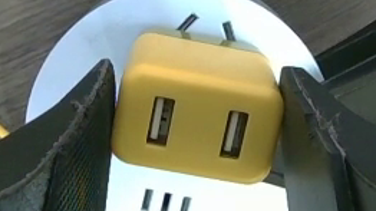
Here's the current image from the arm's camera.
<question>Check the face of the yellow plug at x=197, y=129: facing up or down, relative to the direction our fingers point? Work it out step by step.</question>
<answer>Normal (right, down, forward): [0.02, 0.31, -0.95]
Fingers: [0.02, -0.87, 0.50]
Result: up</answer>
